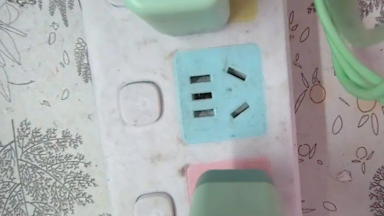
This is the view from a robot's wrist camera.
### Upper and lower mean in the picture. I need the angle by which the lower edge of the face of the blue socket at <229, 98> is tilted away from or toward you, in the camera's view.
away from me by 7 degrees

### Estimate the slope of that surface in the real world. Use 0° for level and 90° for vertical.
0 degrees

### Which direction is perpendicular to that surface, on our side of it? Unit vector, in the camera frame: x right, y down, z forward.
x=-0.11, y=0.14, z=-0.98

